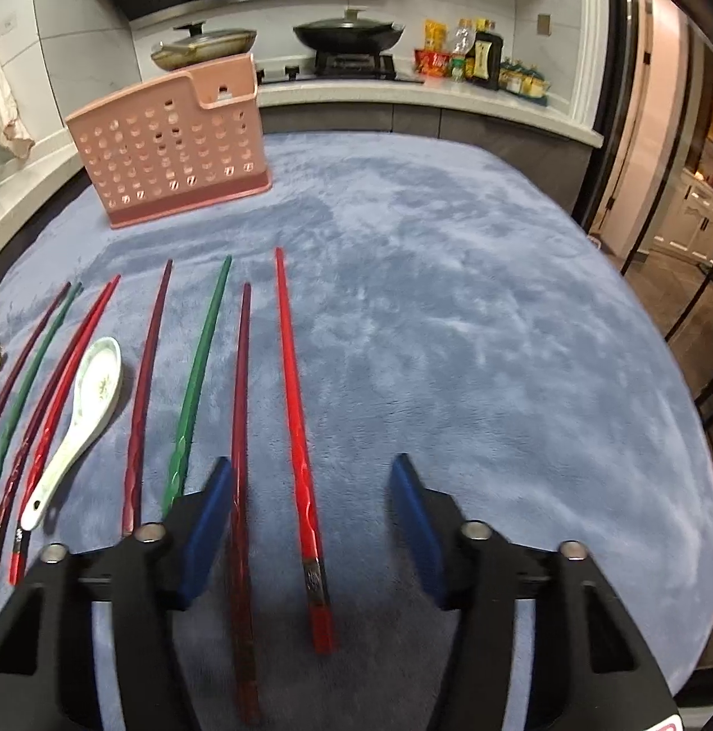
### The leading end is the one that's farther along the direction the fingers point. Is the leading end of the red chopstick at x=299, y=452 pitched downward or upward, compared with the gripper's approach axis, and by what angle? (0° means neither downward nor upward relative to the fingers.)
upward by 40 deg

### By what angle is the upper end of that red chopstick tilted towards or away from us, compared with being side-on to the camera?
away from us by 34 deg

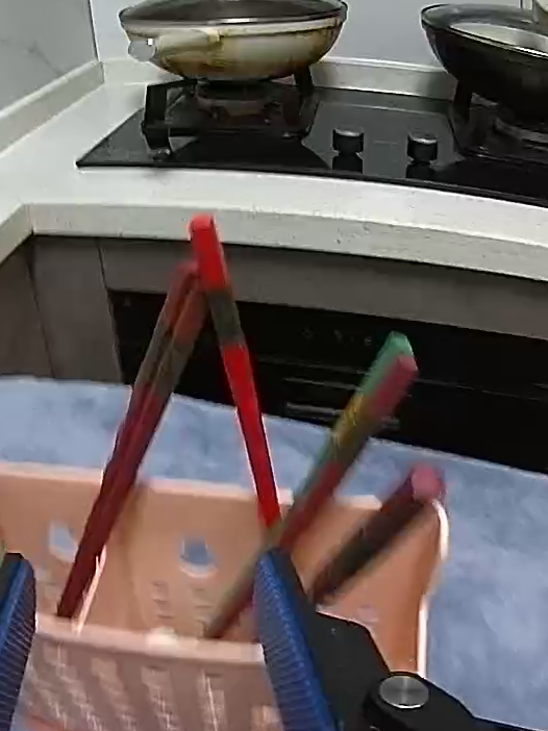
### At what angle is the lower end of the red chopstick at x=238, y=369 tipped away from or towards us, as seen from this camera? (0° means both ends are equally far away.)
away from us by 31 deg

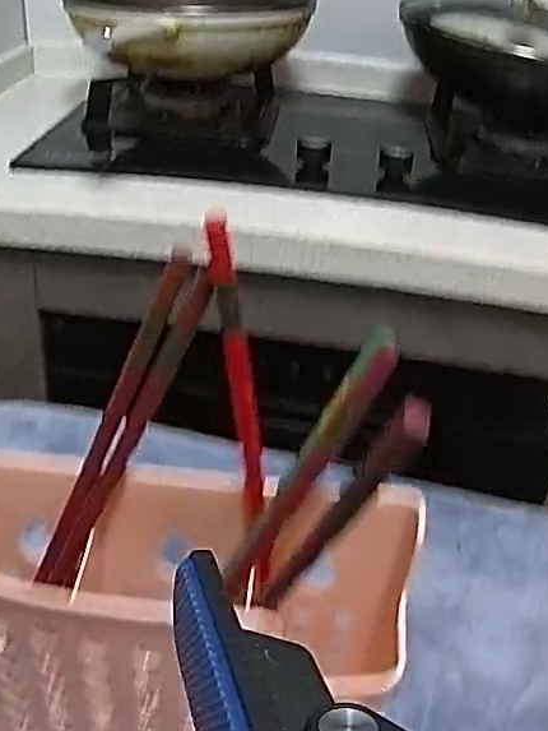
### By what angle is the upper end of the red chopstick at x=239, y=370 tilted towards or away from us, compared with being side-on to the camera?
towards us by 28 deg

